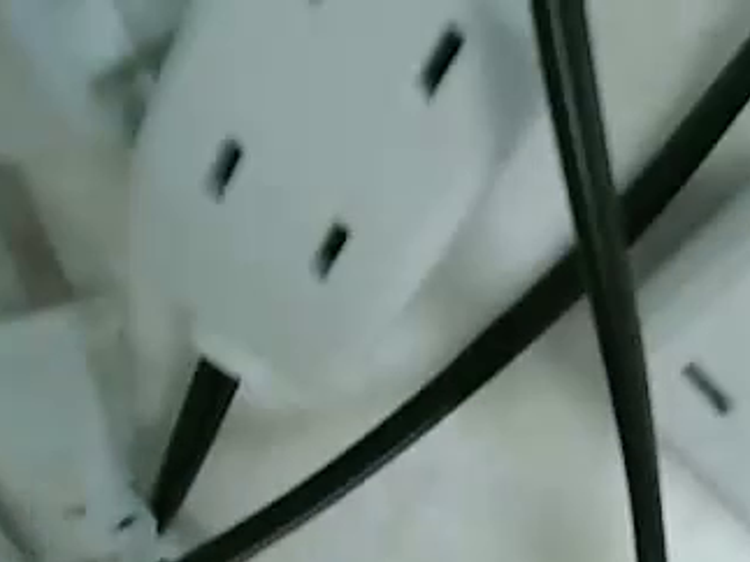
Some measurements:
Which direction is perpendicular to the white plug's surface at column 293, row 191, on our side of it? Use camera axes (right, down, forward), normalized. [-0.39, 0.35, -0.85]
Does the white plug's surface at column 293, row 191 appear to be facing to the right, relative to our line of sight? no
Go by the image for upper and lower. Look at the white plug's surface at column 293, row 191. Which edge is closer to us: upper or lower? the upper edge
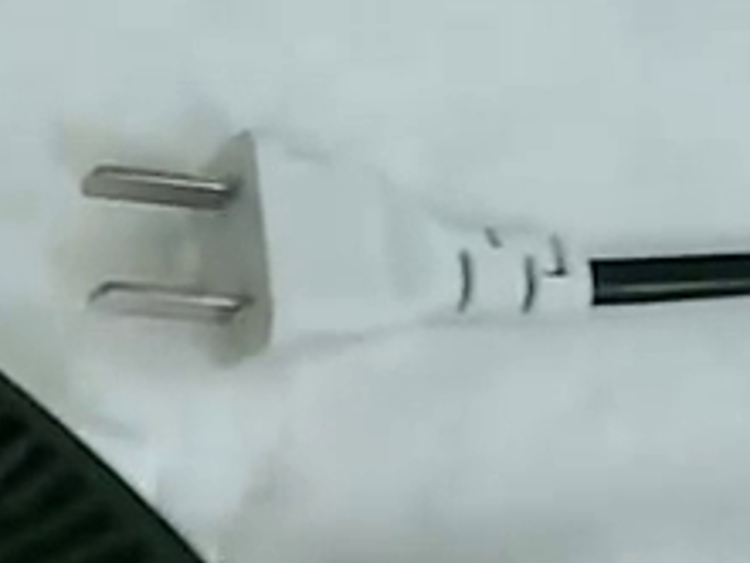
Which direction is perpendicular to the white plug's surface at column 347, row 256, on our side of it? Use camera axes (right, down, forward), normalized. [0.36, -0.23, -0.91]
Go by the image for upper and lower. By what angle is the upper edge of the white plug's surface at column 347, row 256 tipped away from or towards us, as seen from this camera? away from us by 15 degrees
